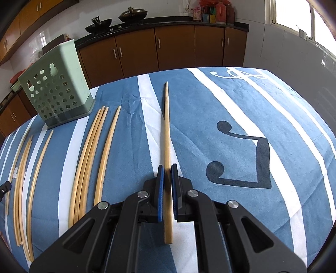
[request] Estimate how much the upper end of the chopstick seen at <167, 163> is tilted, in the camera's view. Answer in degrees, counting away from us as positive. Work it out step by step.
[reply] Ends: upper <166, 81>; lower <168, 243>
Axis, lower to upper (right, down, forward): (-0.01, -0.77, 0.64)
Result: 43
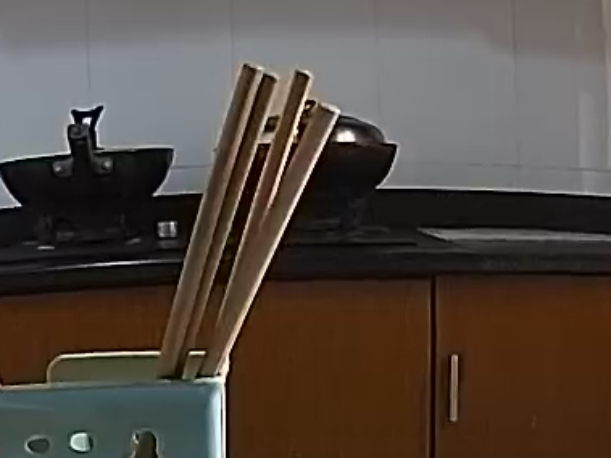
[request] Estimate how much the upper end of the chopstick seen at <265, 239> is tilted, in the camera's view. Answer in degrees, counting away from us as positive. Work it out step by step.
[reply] Ends: upper <325, 102>; lower <206, 378>
Axis, lower to upper (right, down, forward): (0.38, -0.87, -0.30)
Result: -19
